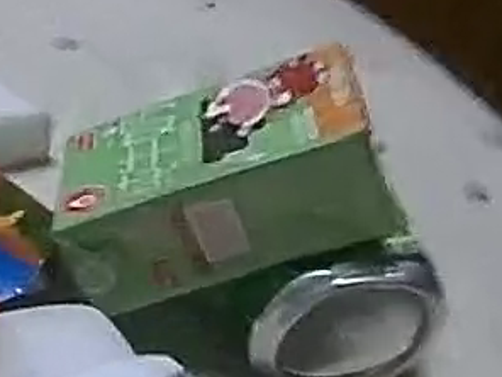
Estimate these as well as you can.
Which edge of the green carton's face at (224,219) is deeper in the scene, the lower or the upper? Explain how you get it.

Normal (right, down, forward): (0.05, 0.54, -0.84)
Result: Lower

